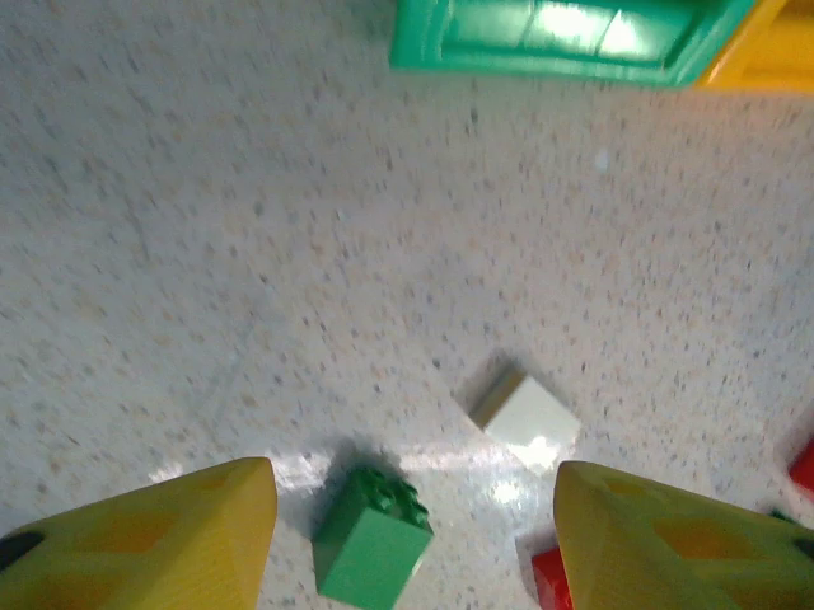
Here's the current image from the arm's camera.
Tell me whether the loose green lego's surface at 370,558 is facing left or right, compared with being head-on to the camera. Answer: Right.
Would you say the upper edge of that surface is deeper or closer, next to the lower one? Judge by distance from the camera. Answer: Closer.
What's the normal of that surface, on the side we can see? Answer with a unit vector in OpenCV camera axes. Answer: x=0.23, y=0.15, z=-0.96
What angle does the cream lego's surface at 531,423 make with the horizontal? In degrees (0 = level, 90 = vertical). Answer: 1 degree.
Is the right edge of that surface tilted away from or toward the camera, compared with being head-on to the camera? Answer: Away.
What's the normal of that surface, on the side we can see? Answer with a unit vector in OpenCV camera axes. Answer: x=0.24, y=0.14, z=-0.96
